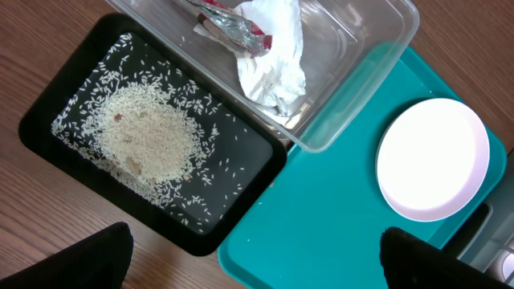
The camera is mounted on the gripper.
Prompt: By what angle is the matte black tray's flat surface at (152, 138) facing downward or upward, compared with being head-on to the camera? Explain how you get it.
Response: Normal (right, down, forward): [0.13, 0.14, -0.98]
Result: 7 deg down

